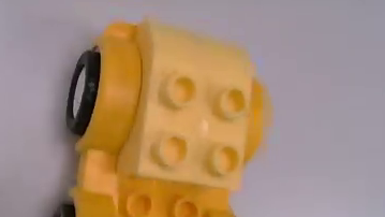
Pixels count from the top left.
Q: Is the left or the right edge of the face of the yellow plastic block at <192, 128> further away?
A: right
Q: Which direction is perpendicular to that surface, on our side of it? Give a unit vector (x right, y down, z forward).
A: [0.53, -0.06, -0.84]
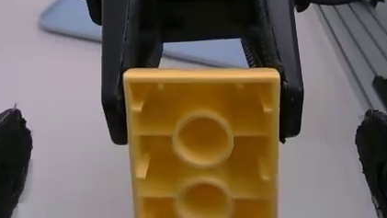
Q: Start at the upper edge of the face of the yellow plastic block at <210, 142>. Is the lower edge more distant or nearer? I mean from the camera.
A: more distant
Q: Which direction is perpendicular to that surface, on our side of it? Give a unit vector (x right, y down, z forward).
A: [-0.03, 0.39, -0.92]
